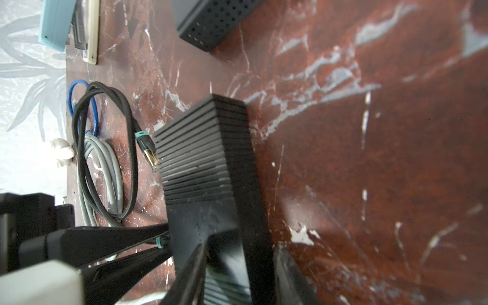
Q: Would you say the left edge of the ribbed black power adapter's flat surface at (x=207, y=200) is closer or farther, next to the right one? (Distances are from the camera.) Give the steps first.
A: Normal (right, down, forward): x=-0.58, y=0.04, z=-0.82
Result: farther
